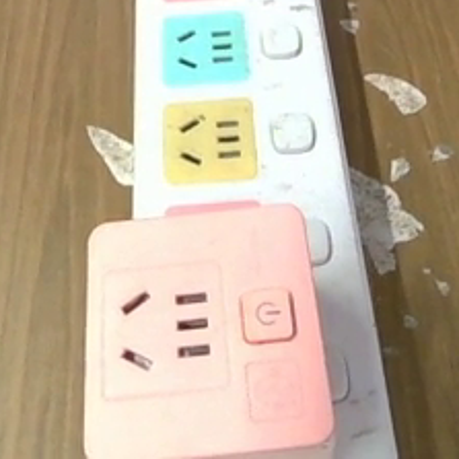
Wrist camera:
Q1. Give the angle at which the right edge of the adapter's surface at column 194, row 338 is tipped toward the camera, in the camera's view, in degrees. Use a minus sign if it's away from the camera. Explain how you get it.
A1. Normal (right, down, forward): x=-0.08, y=-0.38, z=-0.92
Result: 7

